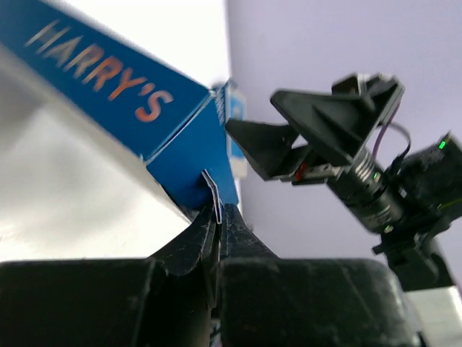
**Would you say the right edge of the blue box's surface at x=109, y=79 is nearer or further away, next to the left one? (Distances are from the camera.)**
Nearer.

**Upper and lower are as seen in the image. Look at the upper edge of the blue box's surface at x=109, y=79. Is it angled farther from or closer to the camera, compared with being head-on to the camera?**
Farther from the camera.

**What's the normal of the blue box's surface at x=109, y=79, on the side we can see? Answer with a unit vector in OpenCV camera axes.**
x=-0.08, y=-0.40, z=-0.91

